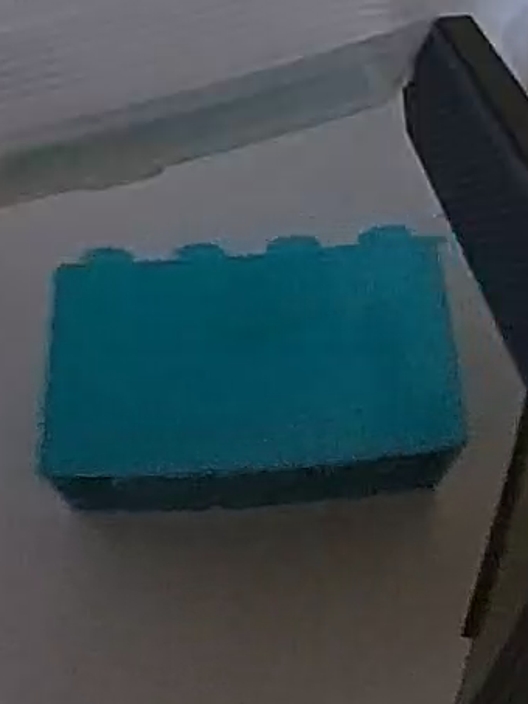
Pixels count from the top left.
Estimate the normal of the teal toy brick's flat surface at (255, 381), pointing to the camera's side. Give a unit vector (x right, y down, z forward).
x=-0.01, y=-0.34, z=-0.94
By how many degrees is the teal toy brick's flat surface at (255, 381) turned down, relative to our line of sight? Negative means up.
-18
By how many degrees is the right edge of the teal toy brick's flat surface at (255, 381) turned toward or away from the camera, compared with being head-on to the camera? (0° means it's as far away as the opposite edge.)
1 degree toward
